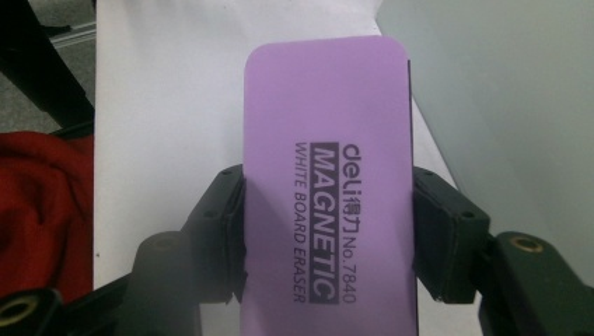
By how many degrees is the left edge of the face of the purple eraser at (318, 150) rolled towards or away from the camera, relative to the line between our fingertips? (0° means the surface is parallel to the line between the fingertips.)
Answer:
10° away
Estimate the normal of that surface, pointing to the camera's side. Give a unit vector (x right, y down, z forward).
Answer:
(-0.17, -0.07, -0.98)
